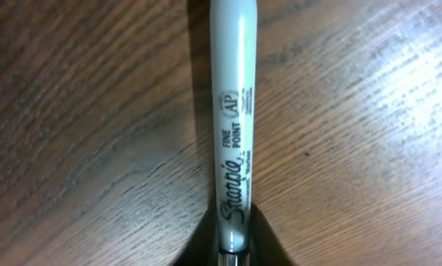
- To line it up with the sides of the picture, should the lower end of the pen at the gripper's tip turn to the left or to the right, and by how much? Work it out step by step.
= Ends: lower (232, 265); upper (234, 0)
Result: 0 deg
